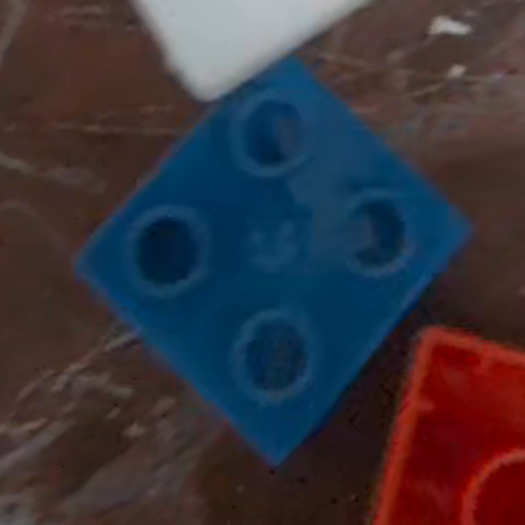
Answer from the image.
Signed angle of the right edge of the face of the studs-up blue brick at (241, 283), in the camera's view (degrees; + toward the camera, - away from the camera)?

3

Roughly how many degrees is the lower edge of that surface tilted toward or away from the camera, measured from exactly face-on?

Toward the camera by 1 deg.

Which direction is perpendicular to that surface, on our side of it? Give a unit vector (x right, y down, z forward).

(-0.05, -0.04, -1.00)

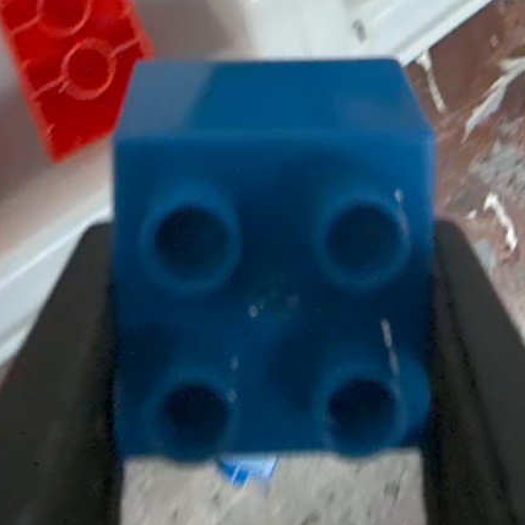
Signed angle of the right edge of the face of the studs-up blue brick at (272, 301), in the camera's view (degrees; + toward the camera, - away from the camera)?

2

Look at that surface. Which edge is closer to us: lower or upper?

The upper edge.

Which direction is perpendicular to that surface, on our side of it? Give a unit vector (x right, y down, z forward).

(-0.04, 0.52, -0.86)

